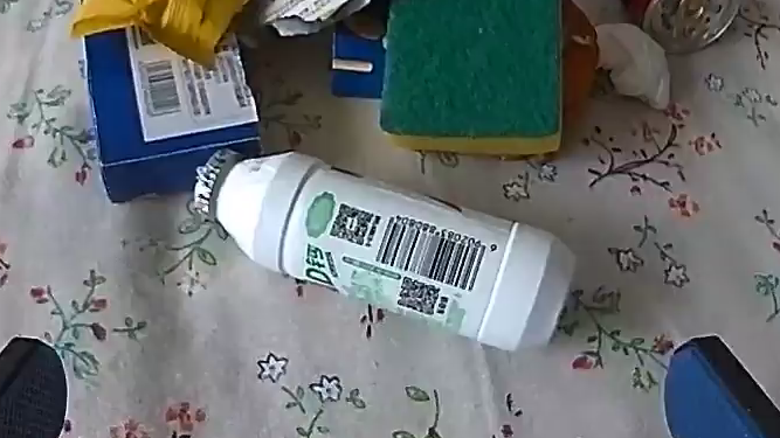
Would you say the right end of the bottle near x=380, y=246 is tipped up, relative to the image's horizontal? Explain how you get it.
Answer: Ends: right x=565, y=308; left x=196, y=179
Result: No
